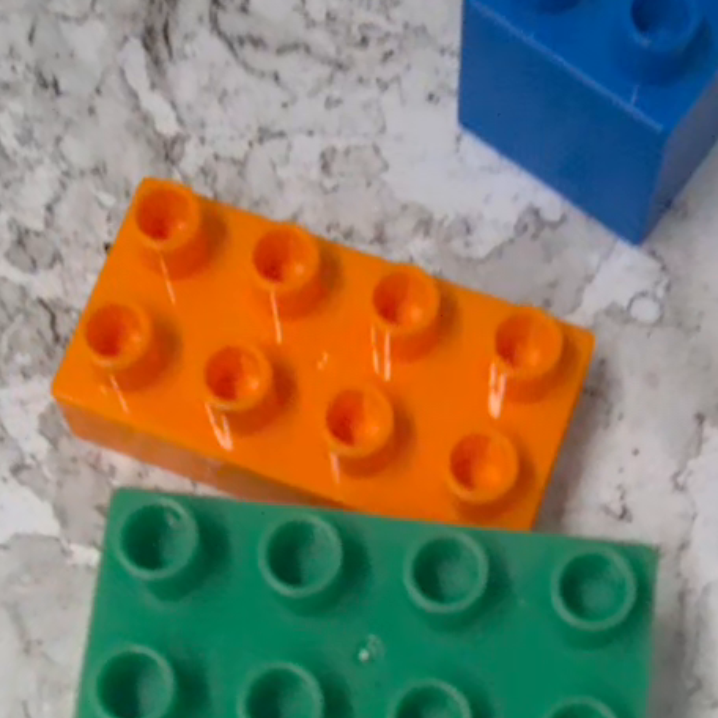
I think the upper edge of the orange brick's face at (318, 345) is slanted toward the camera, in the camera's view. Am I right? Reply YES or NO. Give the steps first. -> Normal (right, down, forward): (-0.05, -0.55, -0.83)
Result: NO
